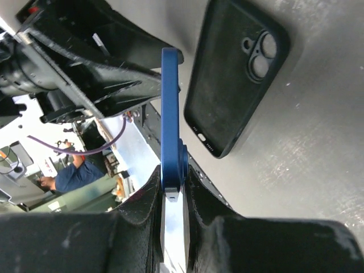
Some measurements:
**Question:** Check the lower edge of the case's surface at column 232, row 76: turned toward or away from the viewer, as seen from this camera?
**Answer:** Away from the viewer

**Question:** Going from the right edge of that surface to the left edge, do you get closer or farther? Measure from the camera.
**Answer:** Farther

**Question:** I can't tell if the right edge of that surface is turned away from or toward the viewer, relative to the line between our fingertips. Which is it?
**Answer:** Toward the viewer

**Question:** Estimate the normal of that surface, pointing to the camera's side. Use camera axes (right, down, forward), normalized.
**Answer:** x=-0.80, y=0.41, z=-0.43

